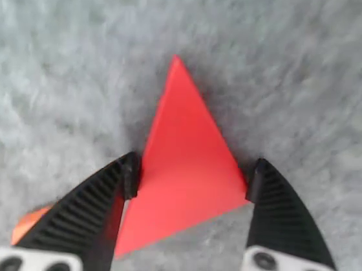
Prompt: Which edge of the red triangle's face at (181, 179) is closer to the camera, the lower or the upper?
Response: Upper.

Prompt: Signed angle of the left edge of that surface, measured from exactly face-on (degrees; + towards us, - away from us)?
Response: 1

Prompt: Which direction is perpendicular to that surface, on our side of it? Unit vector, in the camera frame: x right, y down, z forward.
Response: [0.02, 0.52, -0.85]

